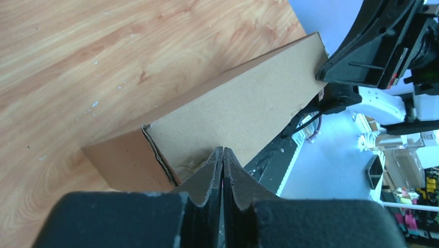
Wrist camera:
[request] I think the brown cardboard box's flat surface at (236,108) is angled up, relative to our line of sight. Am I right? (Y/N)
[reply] Y
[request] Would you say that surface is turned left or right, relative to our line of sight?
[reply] right
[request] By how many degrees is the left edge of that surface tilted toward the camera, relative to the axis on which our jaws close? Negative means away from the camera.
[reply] 36
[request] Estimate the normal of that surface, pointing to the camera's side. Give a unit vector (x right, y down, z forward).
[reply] (0.59, -0.21, -0.78)
